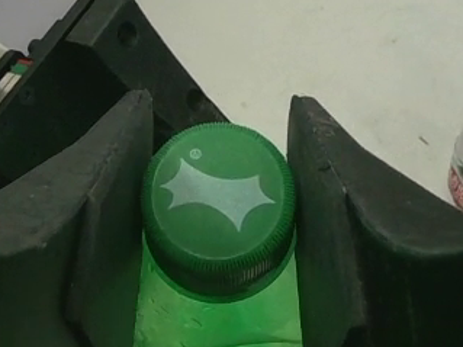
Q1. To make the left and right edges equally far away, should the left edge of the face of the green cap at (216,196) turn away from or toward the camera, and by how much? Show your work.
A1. Normal (right, down, forward): x=-0.09, y=-0.38, z=-0.92
Result: turn it 7° toward the camera

